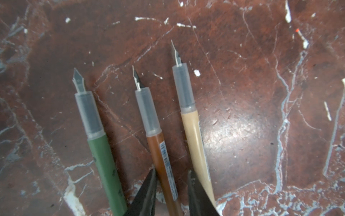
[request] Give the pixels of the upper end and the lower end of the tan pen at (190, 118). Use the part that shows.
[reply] (172, 40) and (210, 208)
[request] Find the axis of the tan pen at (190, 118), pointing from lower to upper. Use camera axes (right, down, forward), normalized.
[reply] x=-0.25, y=-0.96, z=-0.14
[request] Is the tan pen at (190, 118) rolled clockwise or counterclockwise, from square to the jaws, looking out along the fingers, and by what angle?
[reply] 15° CCW
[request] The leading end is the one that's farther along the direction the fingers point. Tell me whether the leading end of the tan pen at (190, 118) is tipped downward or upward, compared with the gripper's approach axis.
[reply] up
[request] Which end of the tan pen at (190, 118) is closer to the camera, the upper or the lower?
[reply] upper
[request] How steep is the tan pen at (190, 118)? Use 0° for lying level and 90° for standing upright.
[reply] 1°
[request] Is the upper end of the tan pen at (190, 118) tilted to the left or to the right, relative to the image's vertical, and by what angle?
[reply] 13° left
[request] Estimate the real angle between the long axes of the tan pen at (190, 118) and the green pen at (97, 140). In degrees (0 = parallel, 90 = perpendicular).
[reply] 2°
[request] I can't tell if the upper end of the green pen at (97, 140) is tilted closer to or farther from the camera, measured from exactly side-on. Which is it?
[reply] closer
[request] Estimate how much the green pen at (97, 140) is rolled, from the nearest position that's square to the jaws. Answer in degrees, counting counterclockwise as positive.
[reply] 16
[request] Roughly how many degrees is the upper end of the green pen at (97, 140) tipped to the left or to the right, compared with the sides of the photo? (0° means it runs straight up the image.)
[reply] 18° left
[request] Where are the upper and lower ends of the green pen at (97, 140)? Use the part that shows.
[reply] (73, 68) and (122, 215)
